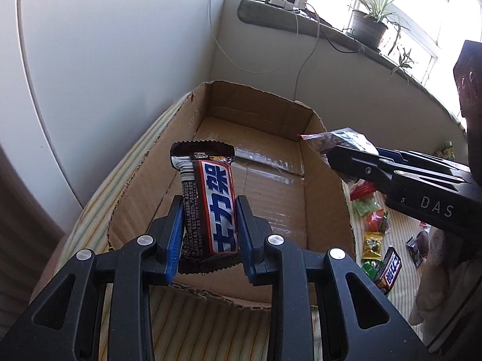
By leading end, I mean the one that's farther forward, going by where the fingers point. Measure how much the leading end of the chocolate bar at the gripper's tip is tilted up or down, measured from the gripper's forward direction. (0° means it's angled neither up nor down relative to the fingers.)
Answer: 42 deg up
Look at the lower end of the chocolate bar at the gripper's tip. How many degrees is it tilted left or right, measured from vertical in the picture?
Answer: 4 deg right
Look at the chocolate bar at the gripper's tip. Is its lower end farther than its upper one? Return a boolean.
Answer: false
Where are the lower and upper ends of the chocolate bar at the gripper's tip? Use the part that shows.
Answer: [213, 272] and [203, 140]
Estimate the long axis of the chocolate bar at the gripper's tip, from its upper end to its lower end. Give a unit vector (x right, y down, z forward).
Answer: (0.15, 0.91, -0.39)
